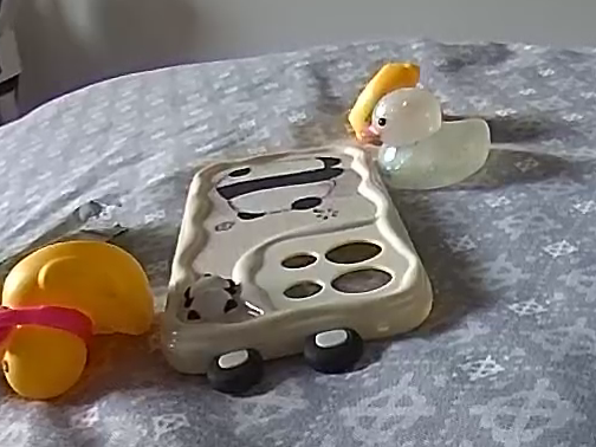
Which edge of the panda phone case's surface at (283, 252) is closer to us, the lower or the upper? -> lower
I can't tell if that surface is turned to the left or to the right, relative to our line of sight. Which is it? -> left
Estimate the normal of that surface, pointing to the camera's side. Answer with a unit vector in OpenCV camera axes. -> (-0.16, -0.91, -0.39)
